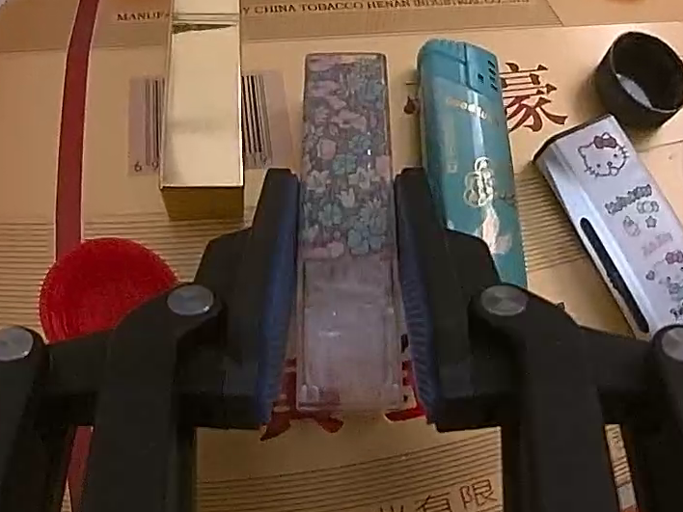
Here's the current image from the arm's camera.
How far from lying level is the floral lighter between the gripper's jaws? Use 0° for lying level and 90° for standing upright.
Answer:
6 degrees
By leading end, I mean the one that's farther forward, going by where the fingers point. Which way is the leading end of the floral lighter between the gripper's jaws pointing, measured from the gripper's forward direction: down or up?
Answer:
up
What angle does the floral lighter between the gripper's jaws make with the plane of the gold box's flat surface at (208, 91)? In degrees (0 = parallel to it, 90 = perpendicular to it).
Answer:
1 degree
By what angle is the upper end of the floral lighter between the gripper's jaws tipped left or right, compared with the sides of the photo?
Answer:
1 degree left
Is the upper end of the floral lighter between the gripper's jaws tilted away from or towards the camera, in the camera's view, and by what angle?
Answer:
19 degrees away from the camera
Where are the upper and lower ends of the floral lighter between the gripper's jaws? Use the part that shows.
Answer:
(343, 52) and (351, 417)
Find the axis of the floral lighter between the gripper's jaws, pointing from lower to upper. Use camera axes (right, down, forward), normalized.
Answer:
x=-0.02, y=-0.97, z=0.26
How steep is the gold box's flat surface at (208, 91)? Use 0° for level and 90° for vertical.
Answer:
5 degrees
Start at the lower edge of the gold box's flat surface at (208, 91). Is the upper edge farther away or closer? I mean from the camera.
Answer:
farther away
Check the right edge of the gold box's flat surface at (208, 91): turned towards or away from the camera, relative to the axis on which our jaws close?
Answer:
away from the camera
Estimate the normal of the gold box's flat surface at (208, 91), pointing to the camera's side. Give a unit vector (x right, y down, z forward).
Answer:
x=0.15, y=-0.28, z=-0.95
